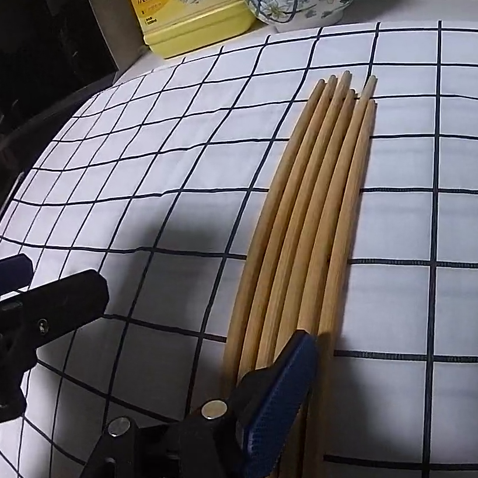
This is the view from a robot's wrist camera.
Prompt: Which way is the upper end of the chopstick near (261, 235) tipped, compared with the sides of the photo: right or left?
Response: right

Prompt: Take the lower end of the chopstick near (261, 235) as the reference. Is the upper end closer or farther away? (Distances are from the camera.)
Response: farther away

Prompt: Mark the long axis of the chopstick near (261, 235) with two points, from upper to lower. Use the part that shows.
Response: (321, 80) and (224, 397)

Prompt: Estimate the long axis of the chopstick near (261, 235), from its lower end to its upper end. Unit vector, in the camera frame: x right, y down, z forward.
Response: (0.29, -0.83, 0.47)

